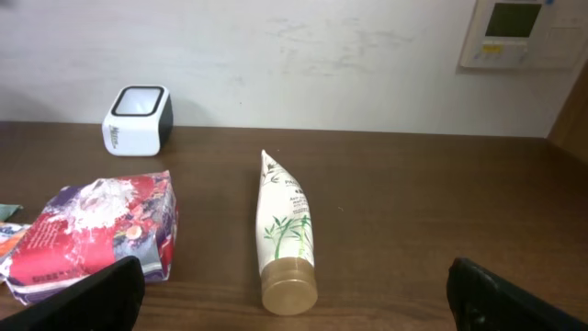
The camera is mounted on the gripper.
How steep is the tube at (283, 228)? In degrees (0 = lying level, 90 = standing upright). 6°.
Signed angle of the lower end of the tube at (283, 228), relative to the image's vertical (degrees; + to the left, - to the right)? -6
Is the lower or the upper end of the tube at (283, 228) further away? The upper end.
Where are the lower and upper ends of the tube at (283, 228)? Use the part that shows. (291, 314) and (275, 150)
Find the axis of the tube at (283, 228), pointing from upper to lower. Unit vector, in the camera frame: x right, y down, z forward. (0.10, 0.58, -0.81)
